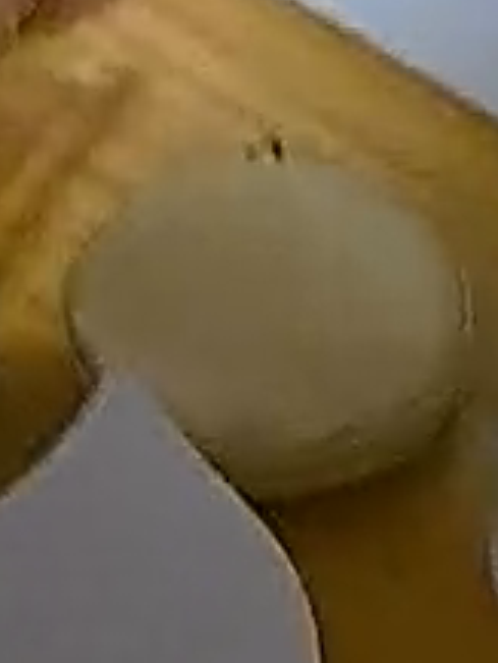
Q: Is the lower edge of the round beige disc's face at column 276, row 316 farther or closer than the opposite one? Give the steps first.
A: Normal (right, down, forward): (0.02, -0.65, -0.76)
Result: closer
